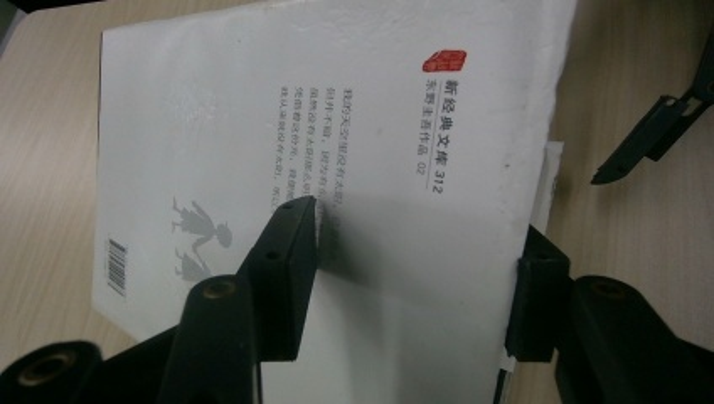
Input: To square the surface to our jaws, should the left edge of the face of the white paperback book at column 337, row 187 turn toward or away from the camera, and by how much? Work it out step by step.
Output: Normal (right, down, forward): (-0.52, 0.02, -0.85)
Line between the fingertips: (1.00, 0.00, 0.00)
Result: Turn it toward the camera by 31°.
